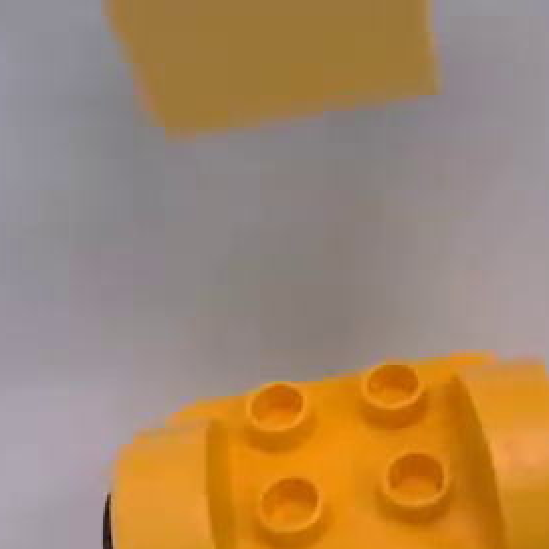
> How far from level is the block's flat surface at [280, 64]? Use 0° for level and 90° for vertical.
84°
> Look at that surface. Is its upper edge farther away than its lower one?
no
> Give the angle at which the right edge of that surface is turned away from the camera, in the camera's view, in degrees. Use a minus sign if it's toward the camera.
1
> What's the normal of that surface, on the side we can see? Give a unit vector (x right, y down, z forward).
x=0.02, y=0.56, z=-0.83
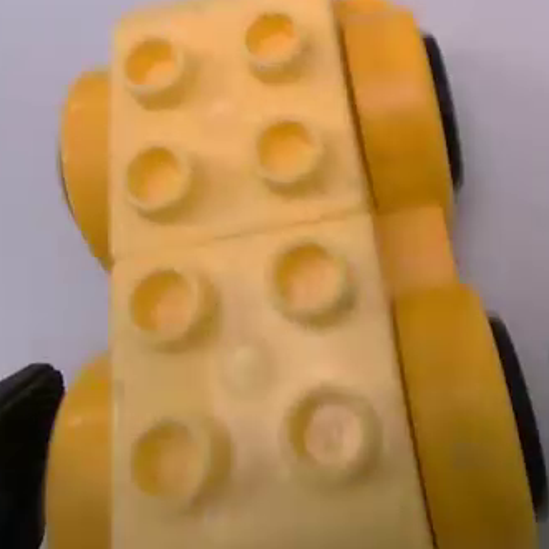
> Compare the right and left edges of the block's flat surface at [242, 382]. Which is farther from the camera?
left
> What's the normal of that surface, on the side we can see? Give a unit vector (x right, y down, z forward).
x=-0.18, y=-0.25, z=-0.95
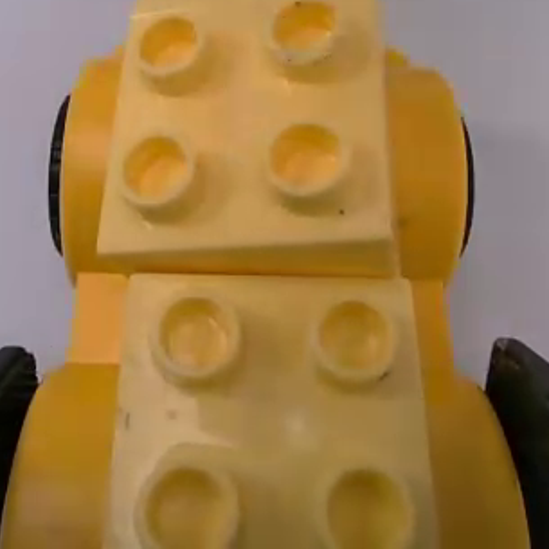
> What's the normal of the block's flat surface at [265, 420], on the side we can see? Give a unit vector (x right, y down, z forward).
x=-0.01, y=-0.32, z=-0.95
